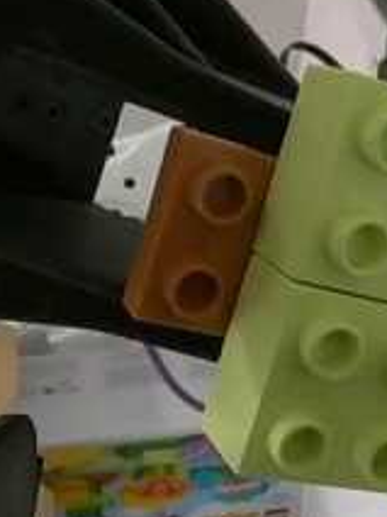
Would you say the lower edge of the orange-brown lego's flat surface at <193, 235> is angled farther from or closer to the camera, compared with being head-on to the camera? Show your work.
Normal (right, down, forward): (-0.02, 0.22, -0.98)
Result: farther from the camera
